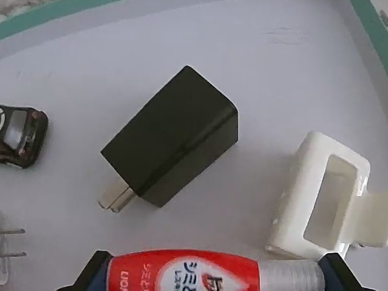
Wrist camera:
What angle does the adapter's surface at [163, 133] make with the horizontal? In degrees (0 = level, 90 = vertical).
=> 5°.
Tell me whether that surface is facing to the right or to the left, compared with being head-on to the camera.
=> Left.
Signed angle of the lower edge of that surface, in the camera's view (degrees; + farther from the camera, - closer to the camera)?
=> -19
